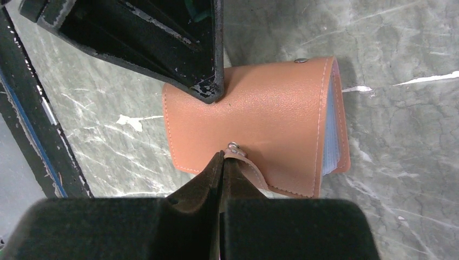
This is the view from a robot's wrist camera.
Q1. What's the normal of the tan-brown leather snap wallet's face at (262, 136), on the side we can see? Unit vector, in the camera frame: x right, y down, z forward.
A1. [-0.47, 0.33, -0.82]

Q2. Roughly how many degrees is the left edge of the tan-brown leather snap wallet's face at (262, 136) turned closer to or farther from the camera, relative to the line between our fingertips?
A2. Farther by 27°

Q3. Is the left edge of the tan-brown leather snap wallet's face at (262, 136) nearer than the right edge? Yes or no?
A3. No

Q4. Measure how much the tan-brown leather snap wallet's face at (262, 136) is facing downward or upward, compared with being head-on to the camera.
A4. Down by 22°

